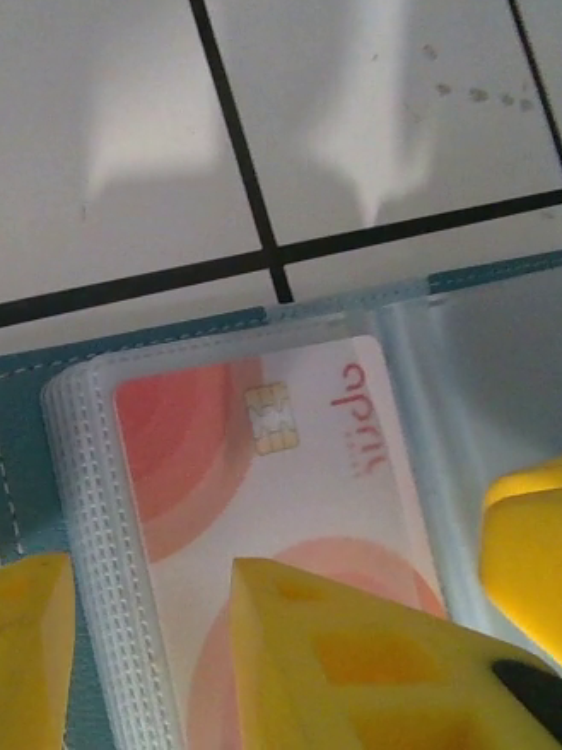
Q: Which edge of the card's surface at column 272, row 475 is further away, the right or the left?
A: Right.
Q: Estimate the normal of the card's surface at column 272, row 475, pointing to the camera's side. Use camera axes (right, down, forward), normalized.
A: x=0.55, y=-0.14, z=-0.82
